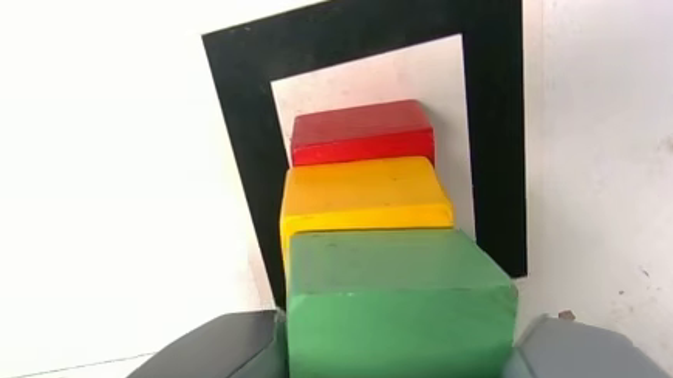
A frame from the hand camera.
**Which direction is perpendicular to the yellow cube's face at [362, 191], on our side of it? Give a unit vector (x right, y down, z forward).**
(-0.07, -0.94, -0.33)

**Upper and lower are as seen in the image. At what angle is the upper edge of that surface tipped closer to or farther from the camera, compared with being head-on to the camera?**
farther by 71°

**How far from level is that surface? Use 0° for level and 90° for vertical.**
89°

